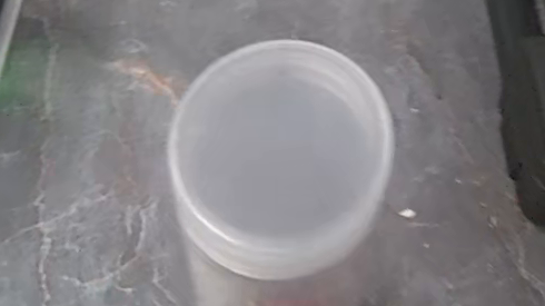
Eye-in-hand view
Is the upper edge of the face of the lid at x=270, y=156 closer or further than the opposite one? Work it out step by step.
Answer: Normal (right, down, forward): [0.00, -0.39, -0.92]
Result: Further
